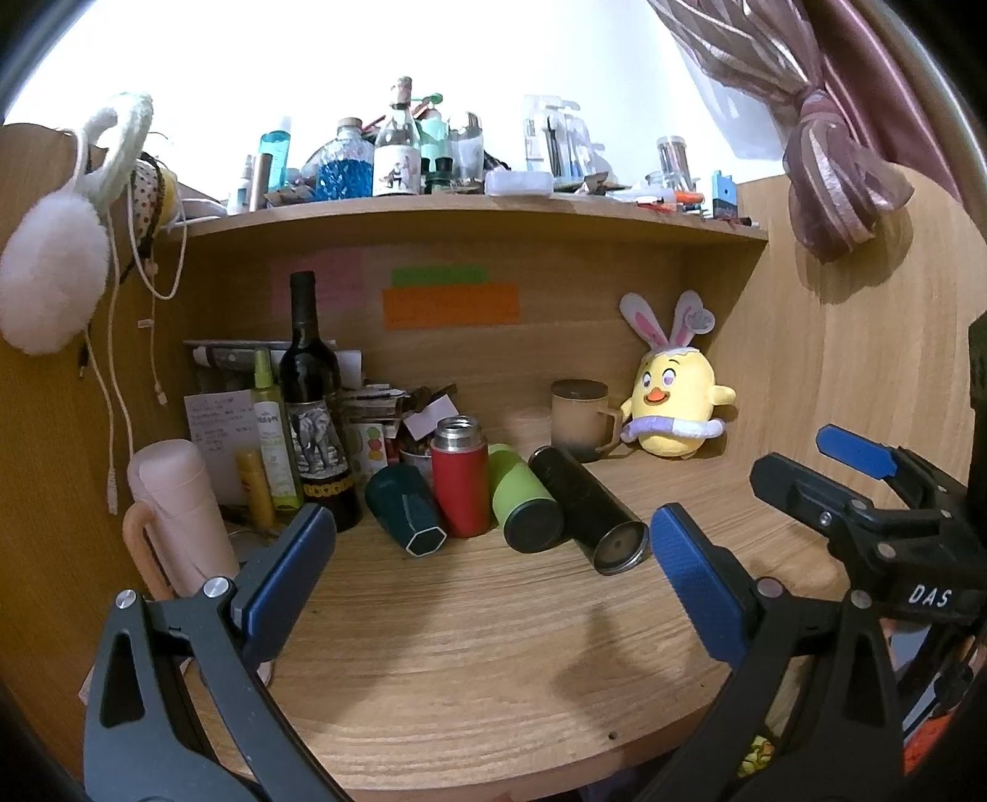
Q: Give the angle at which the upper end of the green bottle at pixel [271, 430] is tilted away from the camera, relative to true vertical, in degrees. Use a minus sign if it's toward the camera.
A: 2
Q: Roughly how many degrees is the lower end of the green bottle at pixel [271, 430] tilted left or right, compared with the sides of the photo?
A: 9° right
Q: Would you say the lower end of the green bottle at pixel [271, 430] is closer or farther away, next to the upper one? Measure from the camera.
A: farther away
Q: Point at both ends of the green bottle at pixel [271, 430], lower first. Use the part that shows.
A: [288, 511] and [262, 348]
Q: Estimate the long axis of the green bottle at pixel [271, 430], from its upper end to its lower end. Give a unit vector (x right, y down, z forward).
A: [0.01, 0.98, 0.21]
